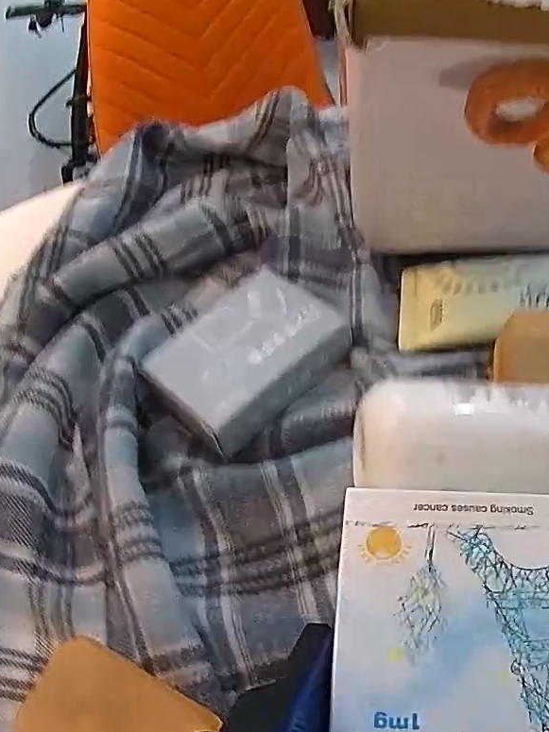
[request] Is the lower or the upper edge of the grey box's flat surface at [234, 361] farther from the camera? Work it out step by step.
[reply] Normal (right, down, forward): x=-0.12, y=-0.65, z=-0.75
Result: upper
